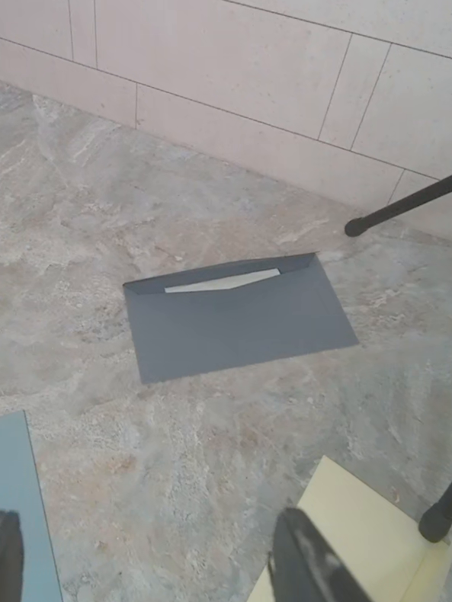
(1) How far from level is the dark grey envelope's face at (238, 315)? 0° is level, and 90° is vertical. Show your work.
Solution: Normal (right, down, forward): [0.13, -0.56, -0.82]
Up: [0.13, -0.57, -0.81]
Result: 0°.
